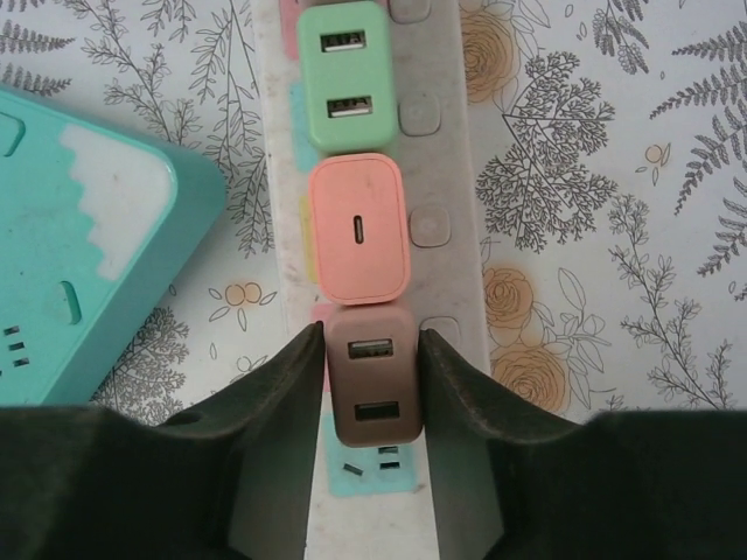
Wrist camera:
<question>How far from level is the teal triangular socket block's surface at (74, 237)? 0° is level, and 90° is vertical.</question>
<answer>11°</answer>
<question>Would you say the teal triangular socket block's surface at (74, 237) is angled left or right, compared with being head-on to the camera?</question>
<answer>left</answer>
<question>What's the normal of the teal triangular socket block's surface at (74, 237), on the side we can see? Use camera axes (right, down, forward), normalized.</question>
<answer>x=-0.21, y=0.11, z=-0.97</answer>
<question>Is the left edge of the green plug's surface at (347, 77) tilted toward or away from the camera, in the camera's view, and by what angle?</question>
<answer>away from the camera by 3°</answer>
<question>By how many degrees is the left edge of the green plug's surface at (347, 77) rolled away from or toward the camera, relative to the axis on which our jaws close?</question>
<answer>0°</answer>
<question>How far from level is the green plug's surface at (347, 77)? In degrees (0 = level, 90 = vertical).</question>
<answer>2°</answer>
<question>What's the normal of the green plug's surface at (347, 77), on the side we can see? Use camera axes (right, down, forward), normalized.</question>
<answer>x=0.00, y=0.06, z=-1.00</answer>
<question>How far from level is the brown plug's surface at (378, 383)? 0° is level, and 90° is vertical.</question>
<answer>1°</answer>
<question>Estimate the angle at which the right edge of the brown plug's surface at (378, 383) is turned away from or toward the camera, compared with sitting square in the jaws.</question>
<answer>toward the camera by 1°</answer>
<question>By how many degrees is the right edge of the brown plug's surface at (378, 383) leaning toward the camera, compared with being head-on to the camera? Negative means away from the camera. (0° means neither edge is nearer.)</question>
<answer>1</answer>
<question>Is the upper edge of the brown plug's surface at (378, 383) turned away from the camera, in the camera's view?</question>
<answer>no</answer>
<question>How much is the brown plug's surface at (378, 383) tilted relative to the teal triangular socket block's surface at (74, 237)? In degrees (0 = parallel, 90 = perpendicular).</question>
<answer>11°</answer>
